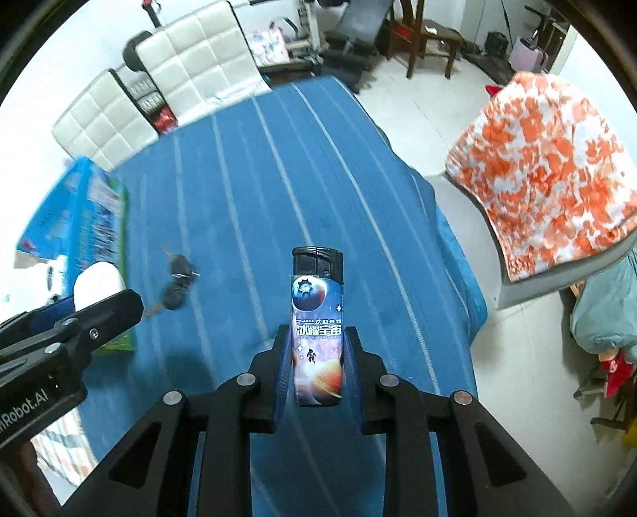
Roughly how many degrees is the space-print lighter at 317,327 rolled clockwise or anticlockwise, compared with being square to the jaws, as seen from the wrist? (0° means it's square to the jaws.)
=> Anticlockwise by 2°
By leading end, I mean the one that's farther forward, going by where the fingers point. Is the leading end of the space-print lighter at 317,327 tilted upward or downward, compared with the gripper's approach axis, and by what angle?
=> Upward by 70°
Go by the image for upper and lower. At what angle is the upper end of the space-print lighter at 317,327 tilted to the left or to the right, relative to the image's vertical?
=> To the left by 2°
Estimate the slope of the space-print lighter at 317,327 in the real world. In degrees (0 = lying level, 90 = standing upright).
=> 8°
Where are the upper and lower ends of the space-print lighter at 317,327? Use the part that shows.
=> 315,246 and 320,407
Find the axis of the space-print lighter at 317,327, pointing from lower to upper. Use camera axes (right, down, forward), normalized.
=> (-0.03, -0.99, 0.14)
